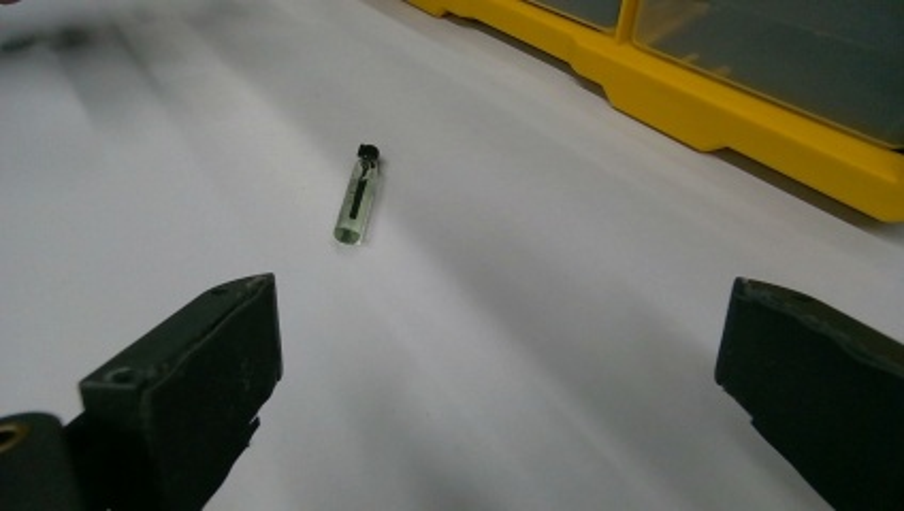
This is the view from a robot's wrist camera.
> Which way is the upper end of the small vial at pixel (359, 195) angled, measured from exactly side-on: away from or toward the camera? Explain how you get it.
Ends: upper (373, 146); lower (346, 244)
Axis, lower to upper (right, down, forward): [0.08, -0.80, 0.60]
Result: Away
